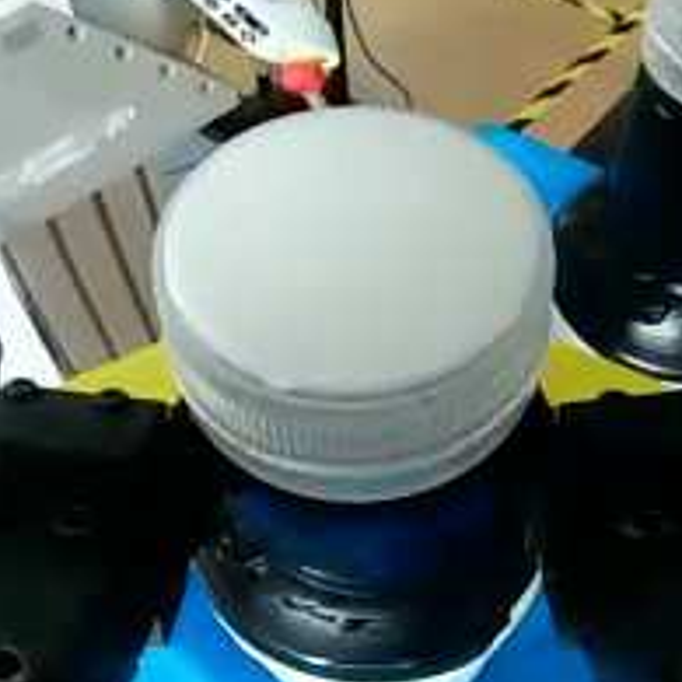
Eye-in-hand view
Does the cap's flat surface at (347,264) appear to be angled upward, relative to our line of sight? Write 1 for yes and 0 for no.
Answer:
1
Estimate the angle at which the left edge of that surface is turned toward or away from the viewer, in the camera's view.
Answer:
Away by 6 degrees
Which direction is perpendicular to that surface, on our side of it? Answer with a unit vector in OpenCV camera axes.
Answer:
x=-0.10, y=-0.43, z=-0.90
